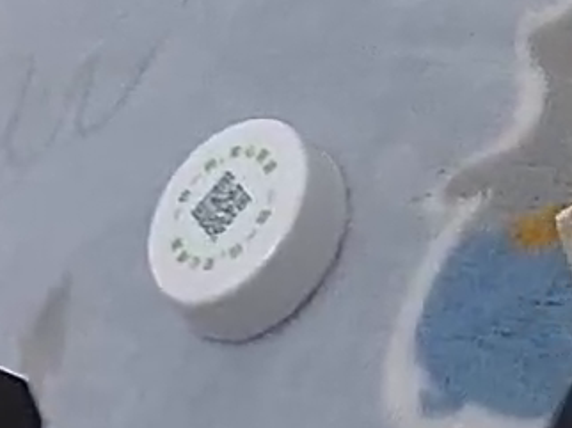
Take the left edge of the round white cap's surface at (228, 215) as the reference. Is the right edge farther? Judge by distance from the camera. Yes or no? no
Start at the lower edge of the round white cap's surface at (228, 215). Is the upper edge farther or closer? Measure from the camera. farther
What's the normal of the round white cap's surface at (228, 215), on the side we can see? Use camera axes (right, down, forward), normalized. (-0.58, -0.51, -0.64)
